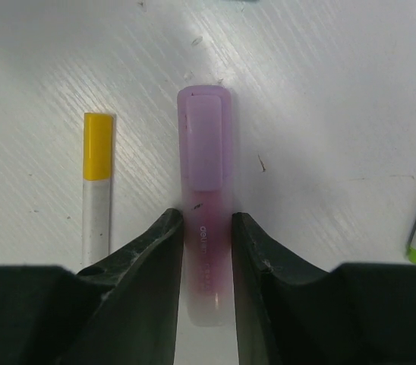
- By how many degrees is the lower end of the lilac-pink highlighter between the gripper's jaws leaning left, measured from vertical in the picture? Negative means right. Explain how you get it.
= Ends: lower x=209, y=325; upper x=206, y=86
Result: 0
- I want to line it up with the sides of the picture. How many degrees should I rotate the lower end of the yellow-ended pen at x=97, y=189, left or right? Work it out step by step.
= Ends: lower x=95, y=265; upper x=99, y=113
Result: turn it right by 1°
